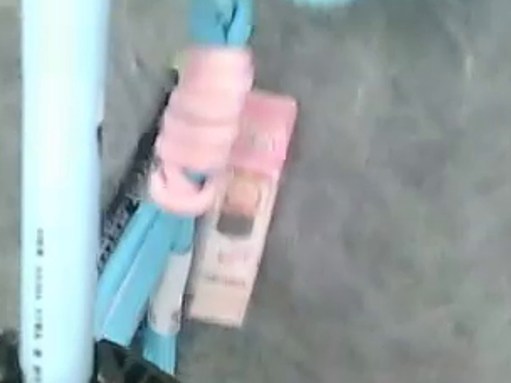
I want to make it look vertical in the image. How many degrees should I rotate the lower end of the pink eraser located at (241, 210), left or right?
turn it right by 17 degrees

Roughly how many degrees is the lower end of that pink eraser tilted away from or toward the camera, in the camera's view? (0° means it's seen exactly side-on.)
away by 5 degrees

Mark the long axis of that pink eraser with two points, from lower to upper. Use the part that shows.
(207, 322) and (276, 94)

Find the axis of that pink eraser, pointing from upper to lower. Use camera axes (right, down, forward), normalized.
[-0.28, 0.96, 0.05]

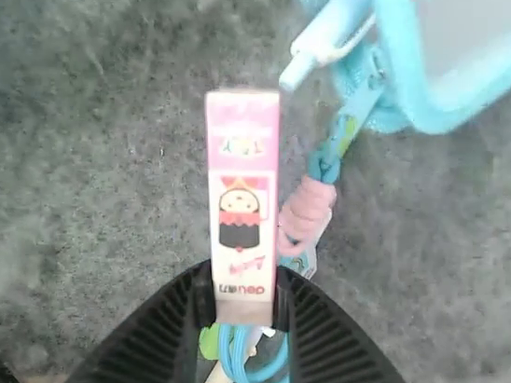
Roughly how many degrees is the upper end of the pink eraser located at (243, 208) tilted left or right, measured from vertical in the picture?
left by 1 degree

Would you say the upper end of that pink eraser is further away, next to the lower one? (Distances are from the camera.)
nope

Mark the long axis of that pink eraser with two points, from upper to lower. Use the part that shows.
(241, 90) and (245, 326)

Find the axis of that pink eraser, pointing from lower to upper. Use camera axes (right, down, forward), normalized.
[0.00, -0.90, -0.43]

